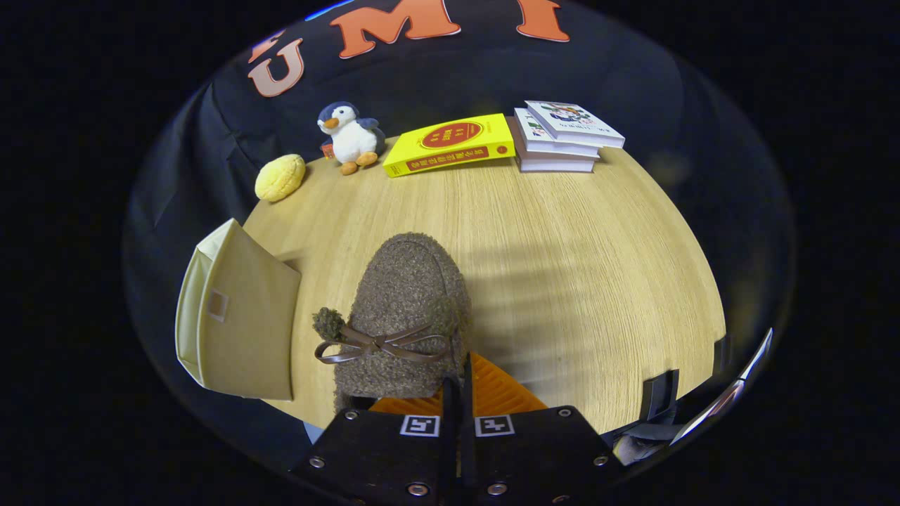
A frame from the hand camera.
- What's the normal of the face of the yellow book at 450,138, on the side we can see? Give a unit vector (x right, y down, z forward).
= [-0.29, -0.52, -0.80]
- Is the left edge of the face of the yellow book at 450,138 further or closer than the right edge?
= further
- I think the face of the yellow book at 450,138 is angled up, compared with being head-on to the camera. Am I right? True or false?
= true
